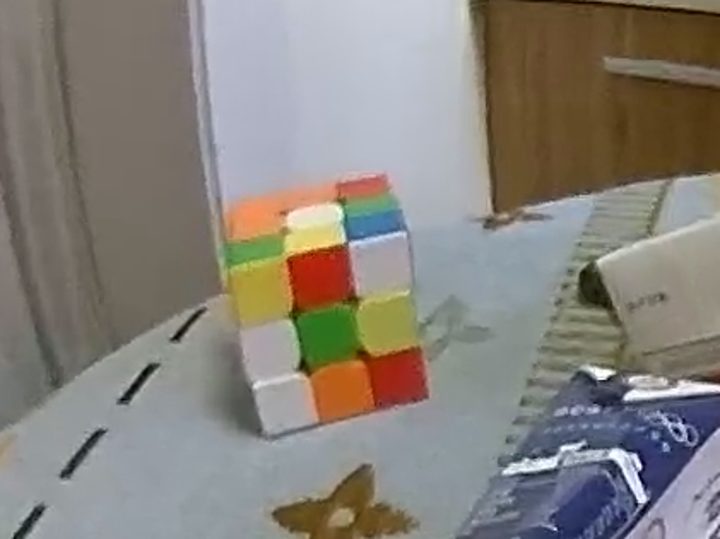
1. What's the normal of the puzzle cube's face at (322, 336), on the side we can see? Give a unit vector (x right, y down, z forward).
x=0.09, y=0.35, z=-0.93
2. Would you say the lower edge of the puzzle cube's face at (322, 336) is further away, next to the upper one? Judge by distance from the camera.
Yes
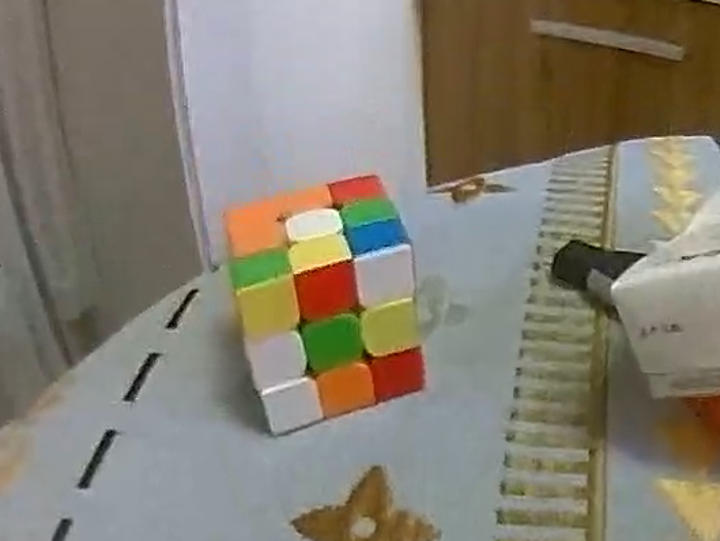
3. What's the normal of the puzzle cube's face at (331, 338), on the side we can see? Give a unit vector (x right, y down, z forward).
x=0.19, y=0.47, z=-0.86
